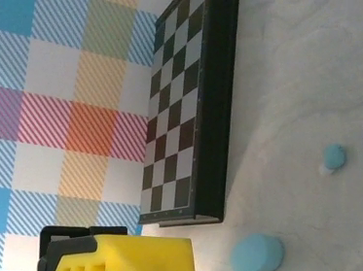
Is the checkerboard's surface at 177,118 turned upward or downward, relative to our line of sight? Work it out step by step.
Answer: Normal (right, down, forward): [-0.87, -0.19, -0.45]
Result: upward
